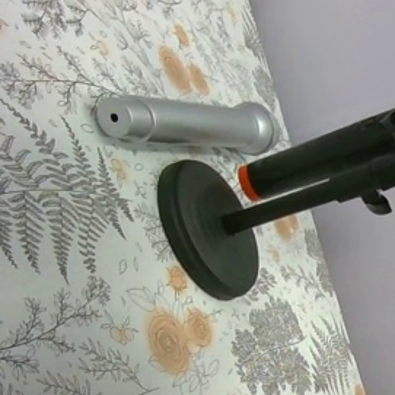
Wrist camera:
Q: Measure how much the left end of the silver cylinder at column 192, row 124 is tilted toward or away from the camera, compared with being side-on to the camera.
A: 60° toward
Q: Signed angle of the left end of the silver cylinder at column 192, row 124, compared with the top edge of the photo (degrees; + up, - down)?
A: 6
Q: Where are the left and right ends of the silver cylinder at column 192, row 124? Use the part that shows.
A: column 96, row 114 and column 277, row 132
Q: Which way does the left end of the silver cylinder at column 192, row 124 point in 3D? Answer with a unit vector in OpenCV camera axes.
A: x=-0.52, y=0.09, z=-0.85
